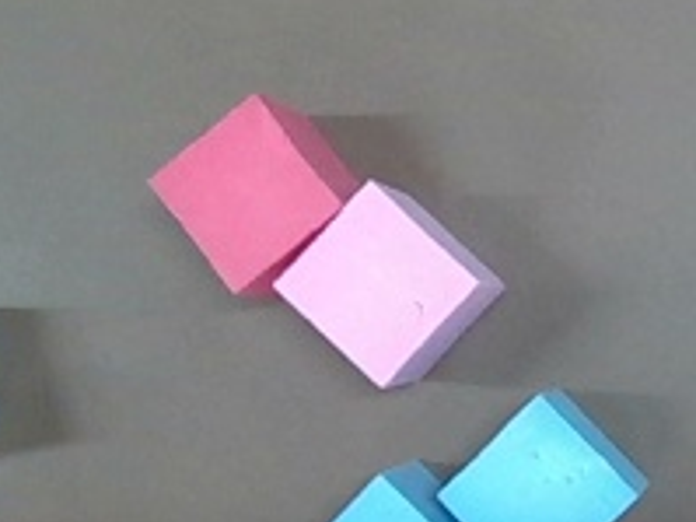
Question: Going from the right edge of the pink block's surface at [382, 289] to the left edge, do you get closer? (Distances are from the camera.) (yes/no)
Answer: No.

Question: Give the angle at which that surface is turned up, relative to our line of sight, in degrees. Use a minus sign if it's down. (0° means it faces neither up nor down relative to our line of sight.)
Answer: 0

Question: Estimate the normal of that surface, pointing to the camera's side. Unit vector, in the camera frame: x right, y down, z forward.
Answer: (-0.31, -0.03, -0.95)

